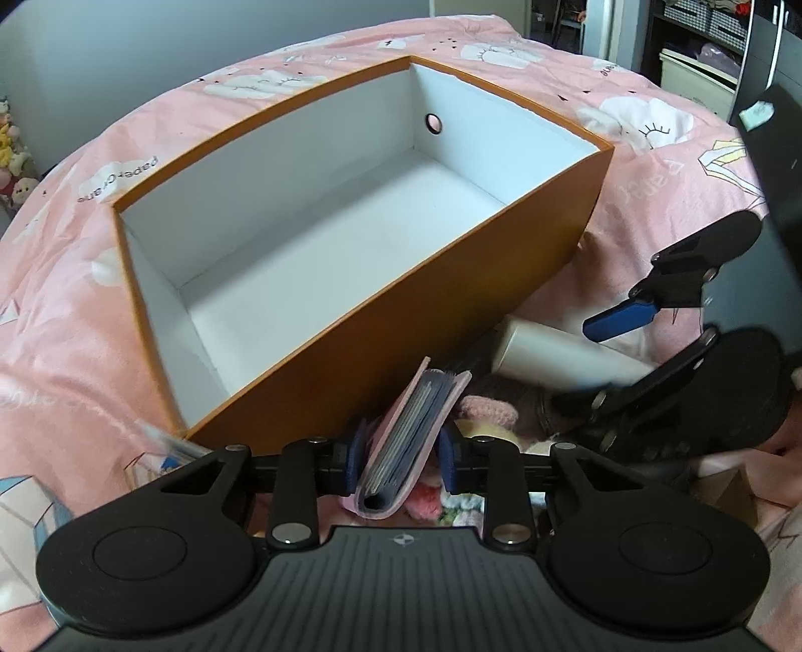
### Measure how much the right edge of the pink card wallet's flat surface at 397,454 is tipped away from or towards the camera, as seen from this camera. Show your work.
Normal (right, down, forward): [0.14, -0.46, -0.88]
Result: 7 degrees away.

